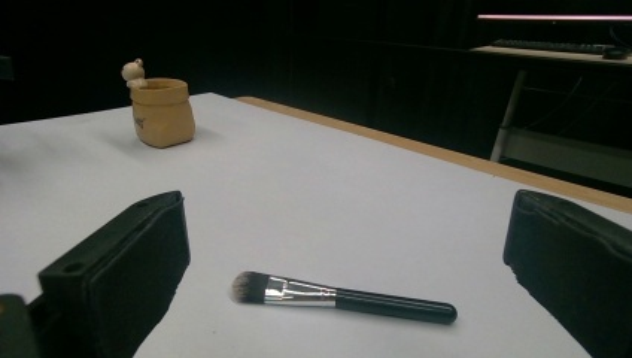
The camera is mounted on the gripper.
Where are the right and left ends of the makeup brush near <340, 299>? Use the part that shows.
<456, 314> and <232, 284>
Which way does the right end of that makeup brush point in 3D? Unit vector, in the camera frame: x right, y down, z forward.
x=0.99, y=0.08, z=-0.15
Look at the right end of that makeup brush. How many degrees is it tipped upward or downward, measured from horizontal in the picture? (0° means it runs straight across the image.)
8° down
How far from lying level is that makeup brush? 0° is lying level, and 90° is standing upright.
2°
